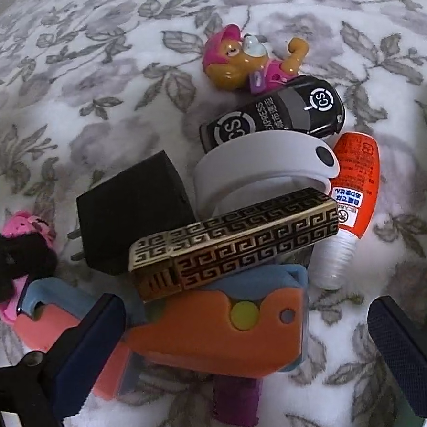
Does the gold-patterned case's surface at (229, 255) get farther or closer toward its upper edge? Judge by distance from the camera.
closer
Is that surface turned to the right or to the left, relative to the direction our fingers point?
right
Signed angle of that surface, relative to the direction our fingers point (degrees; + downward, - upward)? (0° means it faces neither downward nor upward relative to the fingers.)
4
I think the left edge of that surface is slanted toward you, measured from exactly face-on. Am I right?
yes
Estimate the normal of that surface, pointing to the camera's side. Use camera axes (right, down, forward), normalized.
x=0.21, y=0.32, z=-0.93
